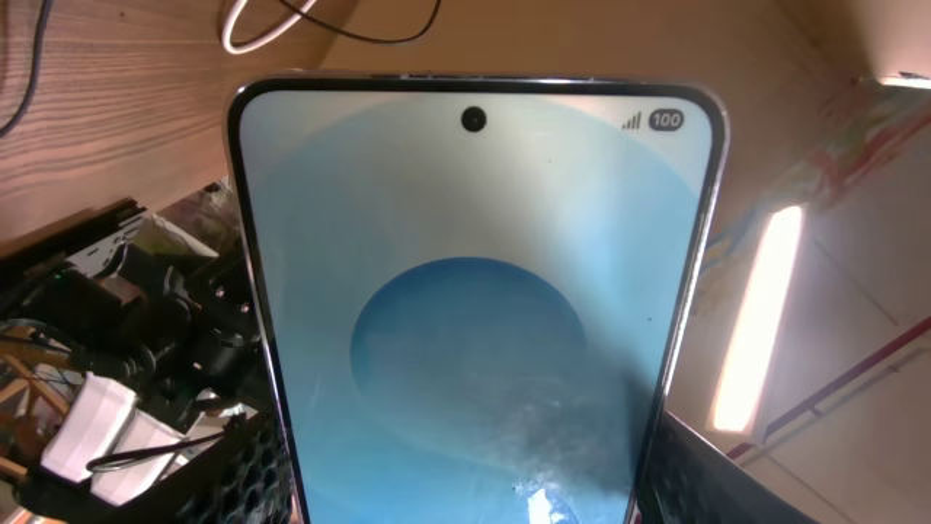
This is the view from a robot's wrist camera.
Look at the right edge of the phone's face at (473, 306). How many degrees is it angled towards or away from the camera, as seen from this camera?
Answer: 1 deg towards
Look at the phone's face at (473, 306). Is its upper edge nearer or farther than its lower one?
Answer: nearer
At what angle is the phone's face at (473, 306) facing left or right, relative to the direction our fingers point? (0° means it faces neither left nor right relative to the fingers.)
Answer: 2 deg left
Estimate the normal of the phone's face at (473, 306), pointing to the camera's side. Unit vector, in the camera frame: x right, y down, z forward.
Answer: [-0.03, 0.35, -0.94]
